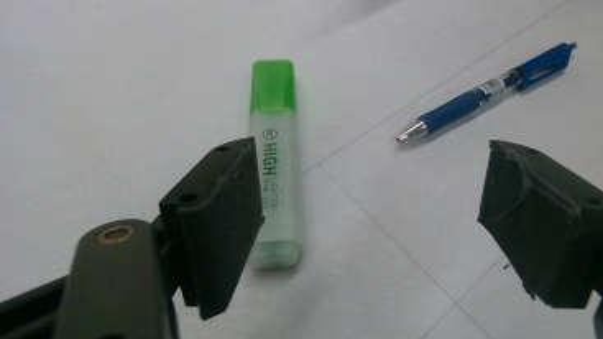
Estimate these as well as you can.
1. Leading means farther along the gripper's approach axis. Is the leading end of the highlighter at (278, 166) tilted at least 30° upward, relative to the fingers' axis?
Yes.
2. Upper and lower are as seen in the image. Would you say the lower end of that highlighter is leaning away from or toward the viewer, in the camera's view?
Toward the viewer.
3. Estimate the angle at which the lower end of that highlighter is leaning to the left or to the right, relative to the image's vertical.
6° to the right.
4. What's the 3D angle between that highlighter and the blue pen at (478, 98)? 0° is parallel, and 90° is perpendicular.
67°.
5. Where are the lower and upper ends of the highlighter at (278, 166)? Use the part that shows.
(288, 266) and (267, 59)
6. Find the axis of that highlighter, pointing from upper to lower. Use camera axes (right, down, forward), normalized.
[0.11, 0.81, -0.57]
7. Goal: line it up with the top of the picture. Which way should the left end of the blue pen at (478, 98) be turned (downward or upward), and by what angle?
Turn it 27° upward.
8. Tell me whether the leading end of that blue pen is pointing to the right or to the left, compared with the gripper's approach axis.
To the right.
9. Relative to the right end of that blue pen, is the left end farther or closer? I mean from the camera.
Closer.
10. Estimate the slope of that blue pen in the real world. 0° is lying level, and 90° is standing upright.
0°.
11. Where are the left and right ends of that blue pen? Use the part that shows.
(396, 139) and (577, 48)
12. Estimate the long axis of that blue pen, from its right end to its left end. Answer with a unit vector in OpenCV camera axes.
[-0.87, 0.43, -0.23]
